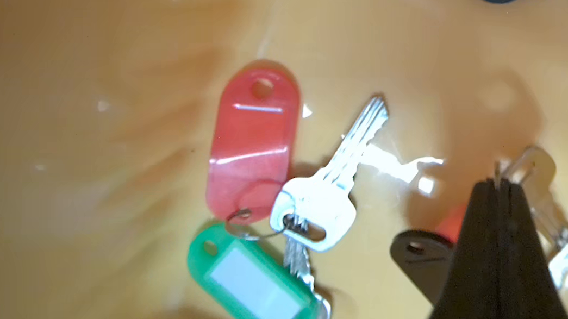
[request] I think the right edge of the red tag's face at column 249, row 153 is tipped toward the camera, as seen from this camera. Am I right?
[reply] yes
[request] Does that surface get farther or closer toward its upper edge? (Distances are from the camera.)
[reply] closer
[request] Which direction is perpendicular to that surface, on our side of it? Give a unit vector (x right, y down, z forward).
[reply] [-0.24, 0.48, -0.84]
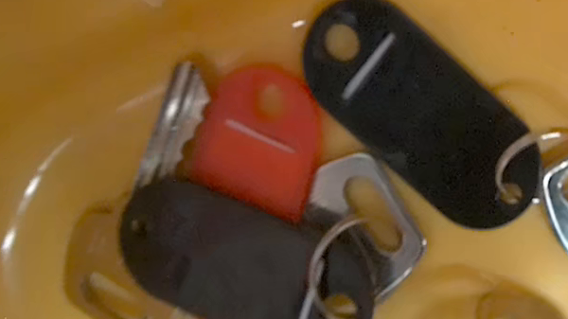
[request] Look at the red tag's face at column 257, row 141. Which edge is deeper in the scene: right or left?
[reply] left
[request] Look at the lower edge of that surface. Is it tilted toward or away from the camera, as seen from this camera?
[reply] away
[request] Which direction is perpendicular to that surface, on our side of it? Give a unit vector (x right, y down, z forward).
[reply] [-0.32, 0.17, -0.93]
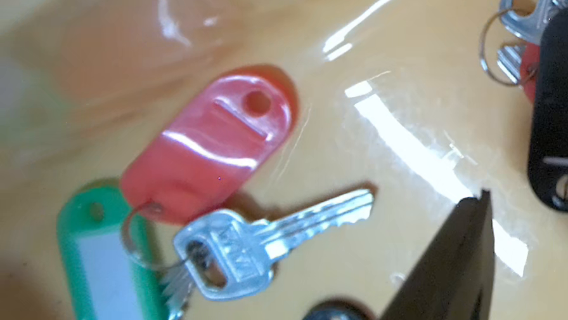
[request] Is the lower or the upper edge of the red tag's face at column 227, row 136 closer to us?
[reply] upper
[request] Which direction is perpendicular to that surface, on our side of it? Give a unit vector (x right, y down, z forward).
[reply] [-0.48, 0.44, -0.76]
